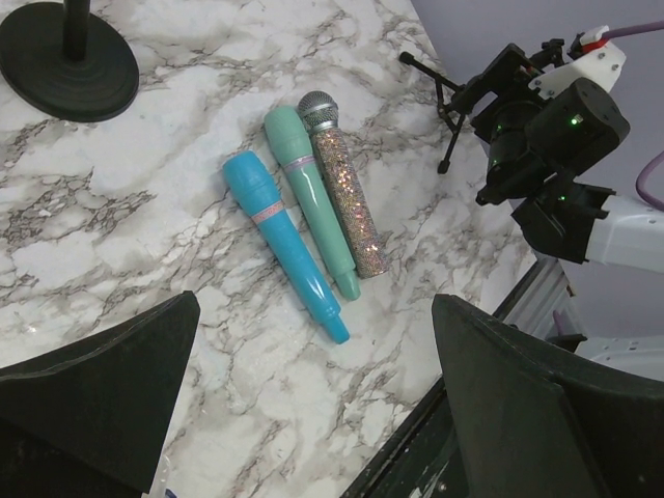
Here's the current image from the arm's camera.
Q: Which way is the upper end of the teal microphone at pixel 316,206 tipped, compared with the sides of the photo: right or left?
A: Left
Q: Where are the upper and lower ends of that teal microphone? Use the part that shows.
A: 276,108 and 355,299
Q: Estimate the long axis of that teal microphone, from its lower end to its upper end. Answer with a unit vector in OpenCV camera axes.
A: (-0.38, -0.92, -0.13)
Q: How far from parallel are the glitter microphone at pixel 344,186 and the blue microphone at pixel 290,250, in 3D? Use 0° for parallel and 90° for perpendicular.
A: 14°
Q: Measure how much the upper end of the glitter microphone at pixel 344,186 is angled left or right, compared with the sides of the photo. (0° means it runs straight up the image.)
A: Left by 19°
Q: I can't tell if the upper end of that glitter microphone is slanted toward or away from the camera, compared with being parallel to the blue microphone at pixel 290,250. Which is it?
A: Away
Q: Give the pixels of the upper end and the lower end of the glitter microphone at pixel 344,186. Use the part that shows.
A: 311,92 and 375,275
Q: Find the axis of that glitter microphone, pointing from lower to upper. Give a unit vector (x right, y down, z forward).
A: (-0.34, -0.94, -0.07)
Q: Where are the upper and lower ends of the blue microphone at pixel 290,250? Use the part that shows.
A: 233,157 and 345,341
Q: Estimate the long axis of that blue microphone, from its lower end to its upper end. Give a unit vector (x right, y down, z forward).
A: (-0.49, -0.84, -0.22)
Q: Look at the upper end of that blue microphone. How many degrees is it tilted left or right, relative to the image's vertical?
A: Left by 31°
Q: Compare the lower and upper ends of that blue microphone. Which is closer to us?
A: Upper
